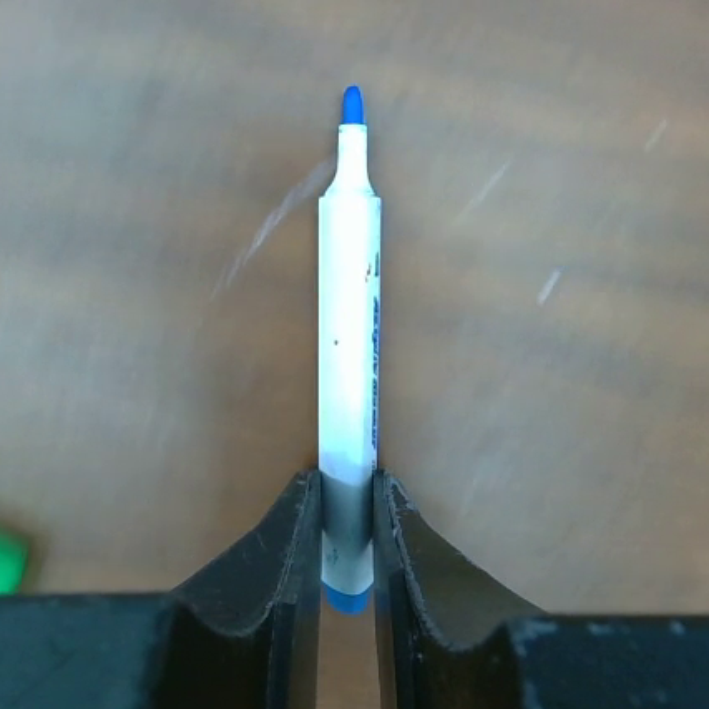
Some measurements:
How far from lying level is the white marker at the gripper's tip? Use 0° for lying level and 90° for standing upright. 4 degrees.
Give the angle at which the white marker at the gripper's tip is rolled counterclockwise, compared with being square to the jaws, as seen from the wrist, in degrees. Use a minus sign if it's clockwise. -1
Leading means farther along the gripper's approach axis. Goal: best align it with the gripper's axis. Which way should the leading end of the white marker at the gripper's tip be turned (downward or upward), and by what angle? Turn it 52 degrees downward.
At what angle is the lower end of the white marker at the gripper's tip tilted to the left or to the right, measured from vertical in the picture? 1 degree to the left.
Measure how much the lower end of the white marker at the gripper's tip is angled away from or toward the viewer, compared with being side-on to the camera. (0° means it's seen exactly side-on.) 9 degrees away from the viewer.
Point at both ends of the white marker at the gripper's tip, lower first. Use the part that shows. <345, 611> and <351, 87>
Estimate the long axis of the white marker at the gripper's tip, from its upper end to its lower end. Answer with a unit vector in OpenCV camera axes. [-0.01, 0.99, 0.13]
